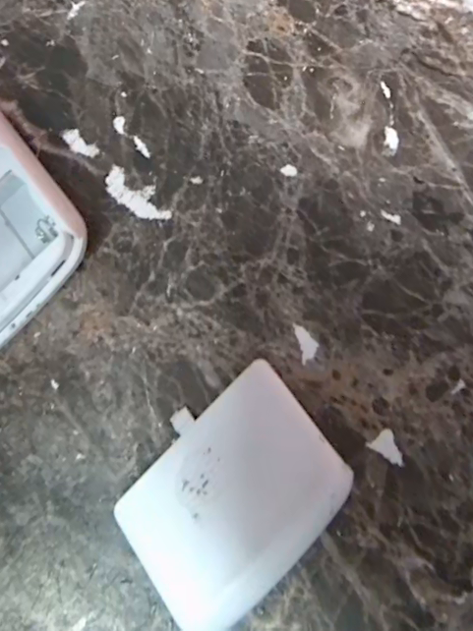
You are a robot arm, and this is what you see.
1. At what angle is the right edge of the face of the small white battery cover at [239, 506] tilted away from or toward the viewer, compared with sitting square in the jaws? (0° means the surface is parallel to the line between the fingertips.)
9° toward.
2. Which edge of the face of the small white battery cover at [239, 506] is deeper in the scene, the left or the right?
Left.
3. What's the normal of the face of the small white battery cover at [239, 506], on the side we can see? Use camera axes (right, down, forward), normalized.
x=-0.16, y=-0.06, z=-0.98
